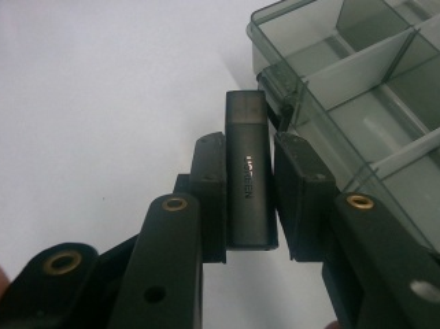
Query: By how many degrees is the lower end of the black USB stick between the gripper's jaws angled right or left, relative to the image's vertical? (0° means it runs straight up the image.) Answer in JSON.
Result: {"direction": "right", "degrees": 5}
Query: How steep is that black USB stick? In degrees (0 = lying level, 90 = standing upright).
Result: 5 deg
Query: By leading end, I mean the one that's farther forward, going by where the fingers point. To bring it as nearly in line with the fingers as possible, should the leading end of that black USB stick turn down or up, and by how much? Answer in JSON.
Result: {"turn": "down", "degrees": 45}
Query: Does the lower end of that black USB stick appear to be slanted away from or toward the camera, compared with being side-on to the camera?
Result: Toward
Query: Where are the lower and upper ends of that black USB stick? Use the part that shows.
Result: (256, 249) and (241, 91)
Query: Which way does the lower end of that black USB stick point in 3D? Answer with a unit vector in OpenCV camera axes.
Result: x=0.04, y=0.88, z=-0.47
